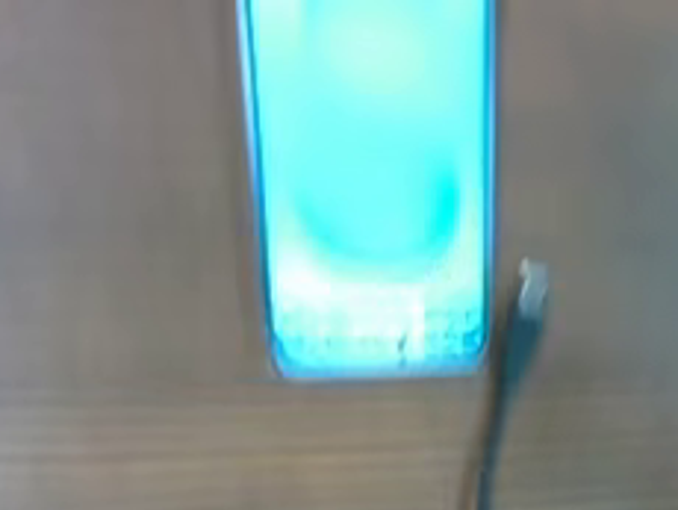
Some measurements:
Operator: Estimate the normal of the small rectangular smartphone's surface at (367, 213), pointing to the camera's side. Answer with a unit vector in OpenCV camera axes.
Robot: [0.14, 0.11, -0.98]
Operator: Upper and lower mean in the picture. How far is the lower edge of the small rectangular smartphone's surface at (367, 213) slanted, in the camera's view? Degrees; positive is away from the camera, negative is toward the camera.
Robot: 4
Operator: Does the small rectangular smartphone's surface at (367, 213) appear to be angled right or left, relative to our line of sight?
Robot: right
